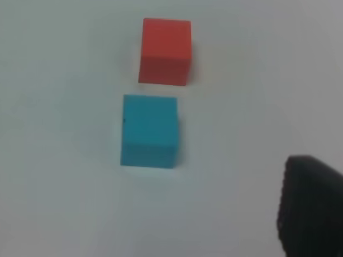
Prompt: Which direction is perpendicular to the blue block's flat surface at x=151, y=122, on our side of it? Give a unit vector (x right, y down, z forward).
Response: (0.08, -0.47, -0.88)

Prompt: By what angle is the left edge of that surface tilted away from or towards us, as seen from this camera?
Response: 3 degrees towards

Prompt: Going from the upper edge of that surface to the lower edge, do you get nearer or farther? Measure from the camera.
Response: Nearer

